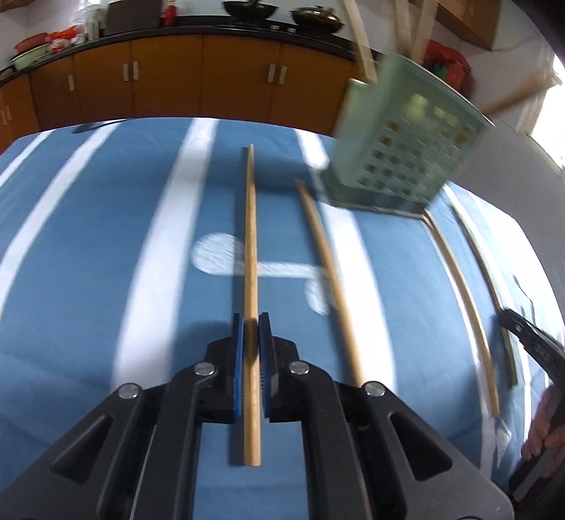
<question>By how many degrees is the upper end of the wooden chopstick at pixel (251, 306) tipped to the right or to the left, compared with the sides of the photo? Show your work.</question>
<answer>Ends: upper (250, 144); lower (252, 466)
Result: 0 degrees</answer>
